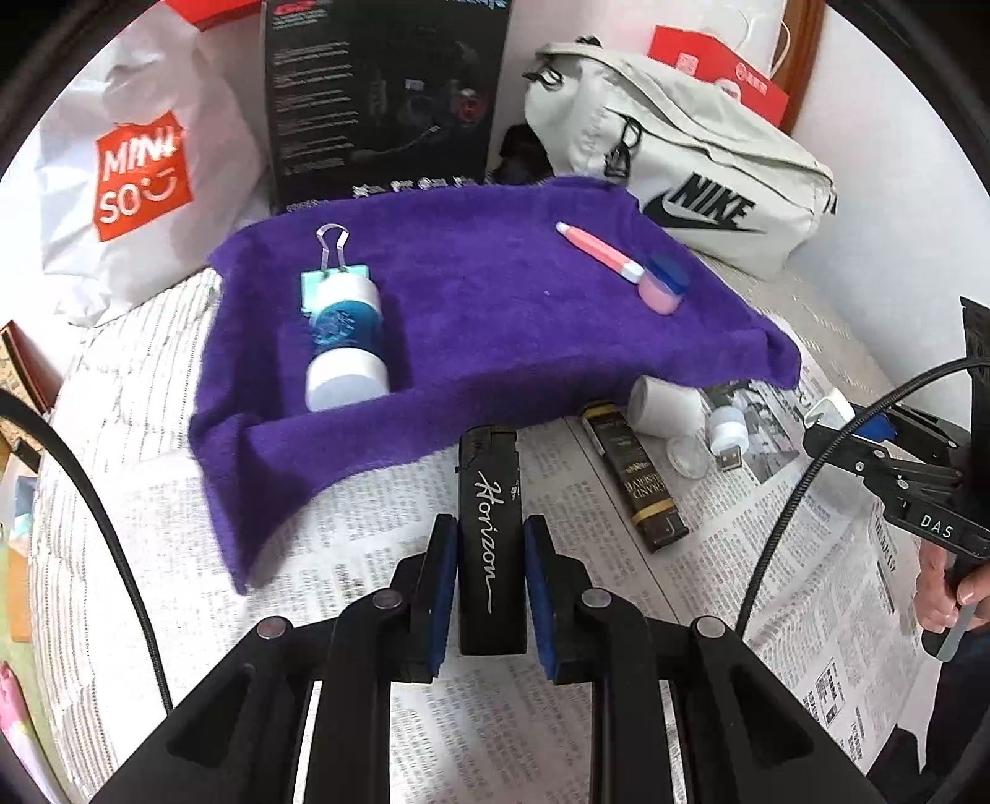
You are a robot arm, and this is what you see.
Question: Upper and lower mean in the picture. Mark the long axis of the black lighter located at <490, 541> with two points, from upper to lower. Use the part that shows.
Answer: <487, 426> and <493, 654>

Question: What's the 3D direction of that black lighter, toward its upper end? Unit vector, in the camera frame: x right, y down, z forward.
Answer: (-0.03, -0.86, 0.52)

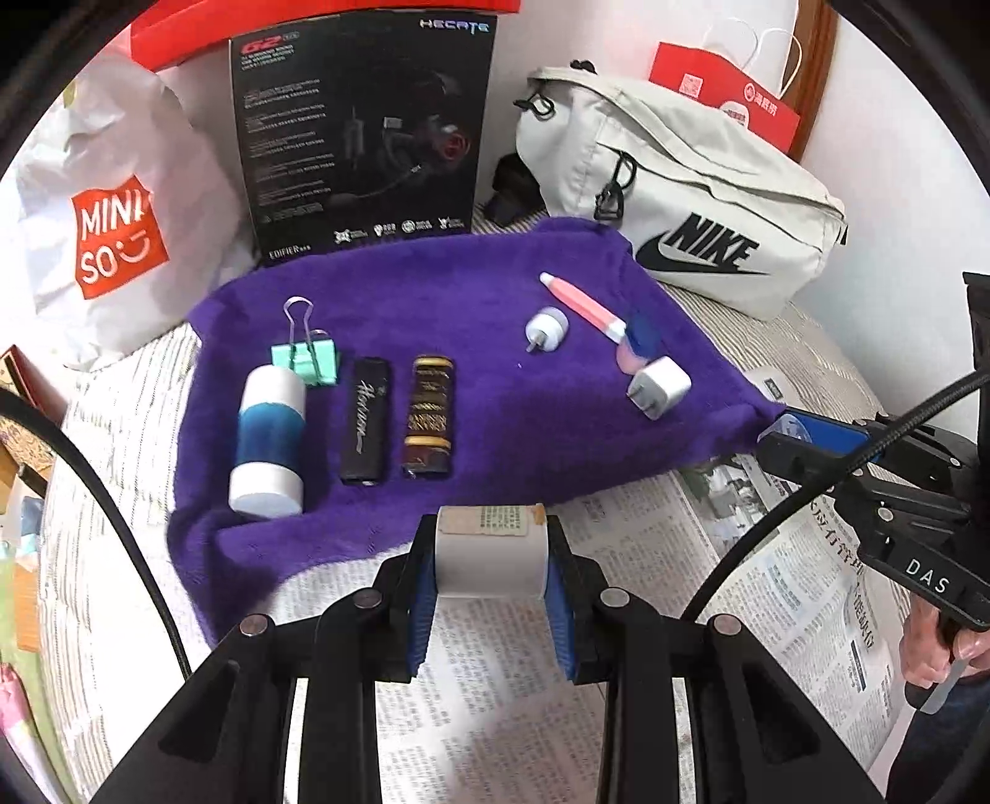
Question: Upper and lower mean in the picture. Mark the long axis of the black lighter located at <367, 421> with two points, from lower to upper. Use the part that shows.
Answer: <361, 486> and <376, 357>

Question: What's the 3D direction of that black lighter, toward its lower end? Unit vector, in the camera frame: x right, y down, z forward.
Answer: (0.08, 0.79, -0.60)

